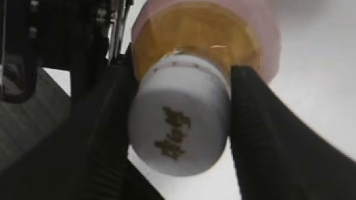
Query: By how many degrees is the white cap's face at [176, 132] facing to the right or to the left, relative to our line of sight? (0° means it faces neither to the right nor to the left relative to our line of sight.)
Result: to the left by 12 degrees
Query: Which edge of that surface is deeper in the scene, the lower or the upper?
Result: the lower edge
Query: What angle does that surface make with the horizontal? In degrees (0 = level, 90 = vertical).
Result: 21 degrees
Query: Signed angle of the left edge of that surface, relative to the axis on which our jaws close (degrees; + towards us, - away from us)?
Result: -10
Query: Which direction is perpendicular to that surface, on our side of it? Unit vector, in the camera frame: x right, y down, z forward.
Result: (-0.17, 0.46, -0.87)
